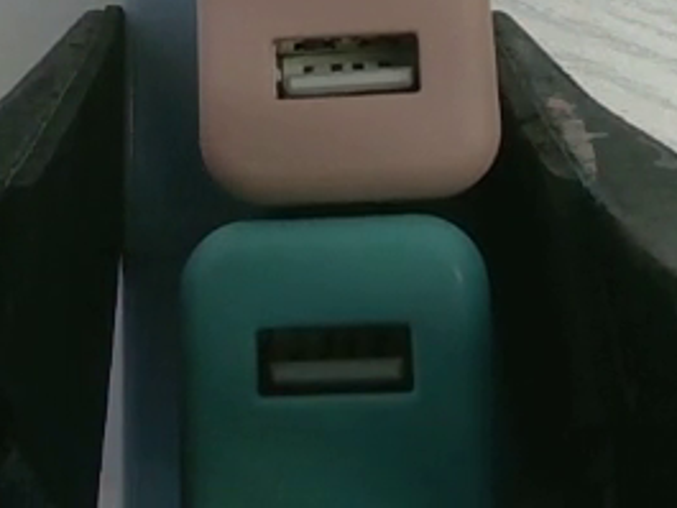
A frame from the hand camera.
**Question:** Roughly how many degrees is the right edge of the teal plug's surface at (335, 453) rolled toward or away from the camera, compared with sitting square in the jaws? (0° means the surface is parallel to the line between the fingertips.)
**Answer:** 2° toward the camera

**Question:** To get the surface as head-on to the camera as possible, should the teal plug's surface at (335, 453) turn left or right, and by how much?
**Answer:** turn it 2° right

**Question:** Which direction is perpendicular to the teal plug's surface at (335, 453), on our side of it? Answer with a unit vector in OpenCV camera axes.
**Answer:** x=-0.03, y=0.06, z=-1.00

